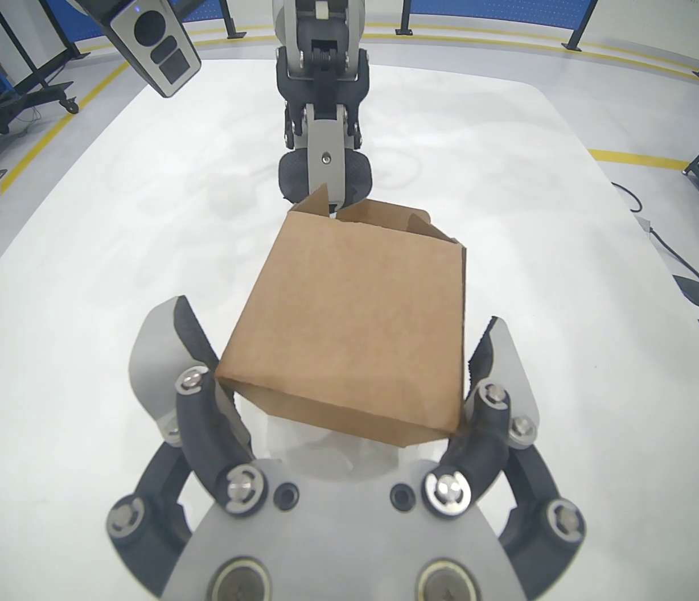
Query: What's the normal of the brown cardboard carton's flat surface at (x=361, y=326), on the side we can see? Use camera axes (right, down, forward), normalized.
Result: x=0.00, y=-0.52, z=-0.86
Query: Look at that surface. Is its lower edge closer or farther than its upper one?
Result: closer
